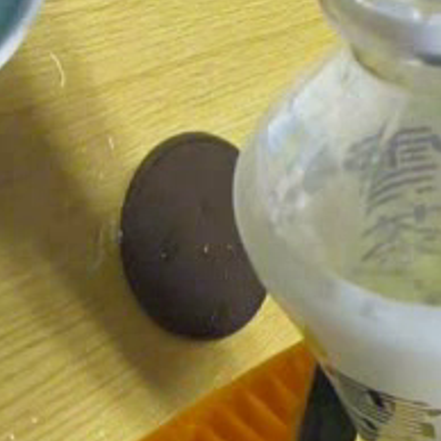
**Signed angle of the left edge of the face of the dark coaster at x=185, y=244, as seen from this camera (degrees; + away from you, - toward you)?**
-45

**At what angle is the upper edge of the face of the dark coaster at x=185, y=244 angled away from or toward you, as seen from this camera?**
0°

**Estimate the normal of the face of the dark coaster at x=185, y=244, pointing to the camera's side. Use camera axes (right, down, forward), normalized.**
x=0.74, y=-0.03, z=-0.68

